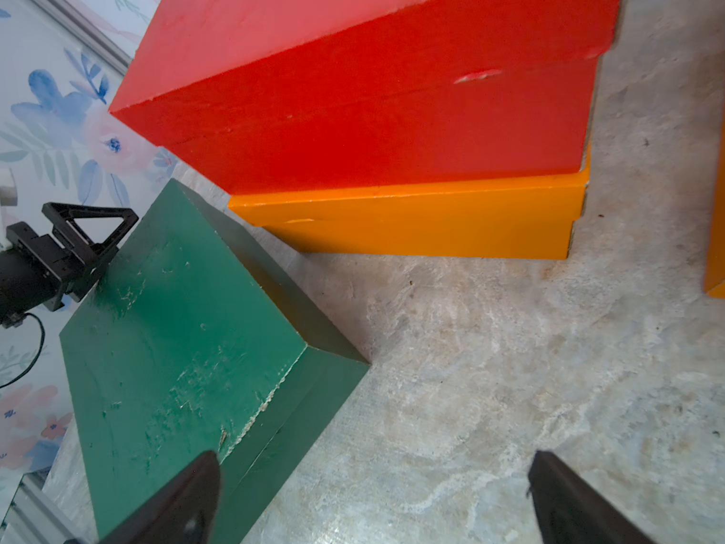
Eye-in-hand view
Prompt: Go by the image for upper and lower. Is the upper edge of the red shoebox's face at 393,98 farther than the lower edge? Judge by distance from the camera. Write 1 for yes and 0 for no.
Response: 0

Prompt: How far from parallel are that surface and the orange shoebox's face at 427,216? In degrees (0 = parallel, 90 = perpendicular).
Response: 2°

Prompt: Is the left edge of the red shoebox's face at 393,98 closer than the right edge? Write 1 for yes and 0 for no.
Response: 0

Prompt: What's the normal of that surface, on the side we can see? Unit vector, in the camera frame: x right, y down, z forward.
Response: [-0.23, 0.94, -0.26]

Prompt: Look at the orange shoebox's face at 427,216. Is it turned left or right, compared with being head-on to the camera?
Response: Left

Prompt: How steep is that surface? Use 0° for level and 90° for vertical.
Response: 90°

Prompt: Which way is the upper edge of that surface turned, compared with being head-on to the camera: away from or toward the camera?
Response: Toward

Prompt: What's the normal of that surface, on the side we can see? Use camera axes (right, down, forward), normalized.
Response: [-0.22, 0.93, -0.28]

